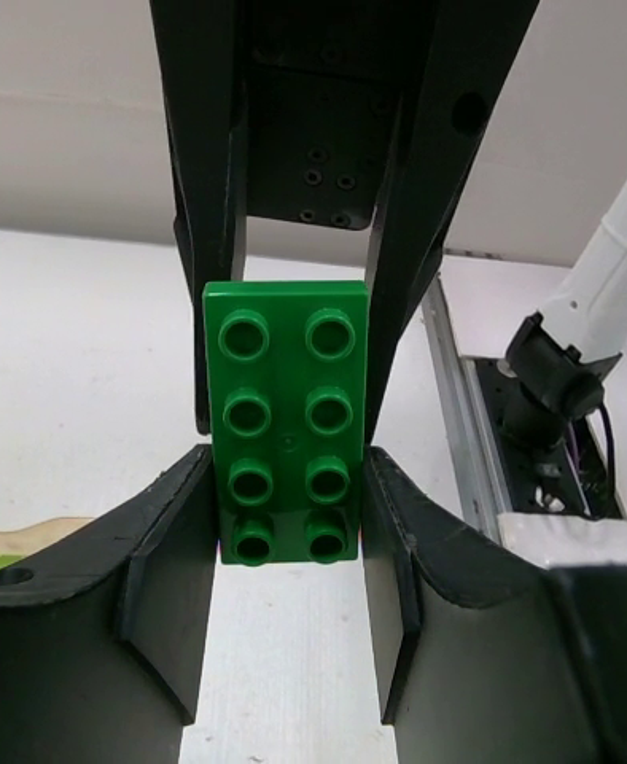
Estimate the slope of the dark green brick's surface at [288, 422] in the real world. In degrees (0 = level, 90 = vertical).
65 degrees.
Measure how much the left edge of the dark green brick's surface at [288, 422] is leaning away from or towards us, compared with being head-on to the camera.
Towards us by 3 degrees.
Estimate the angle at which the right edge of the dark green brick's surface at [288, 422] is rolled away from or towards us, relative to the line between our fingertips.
Away from us by 5 degrees.
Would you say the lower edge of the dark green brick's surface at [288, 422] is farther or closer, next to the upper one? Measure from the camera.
Farther.
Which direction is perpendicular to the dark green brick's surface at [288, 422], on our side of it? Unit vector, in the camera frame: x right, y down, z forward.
[0.09, 0.40, -0.91]
